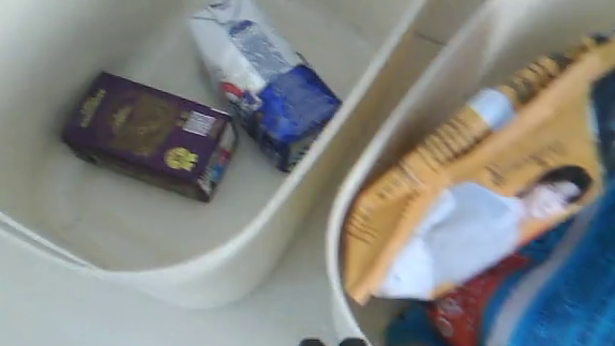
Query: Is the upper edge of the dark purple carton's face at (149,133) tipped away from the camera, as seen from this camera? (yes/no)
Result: Yes
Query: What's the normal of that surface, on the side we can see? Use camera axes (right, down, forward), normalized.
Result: x=-0.06, y=-0.41, z=-0.91
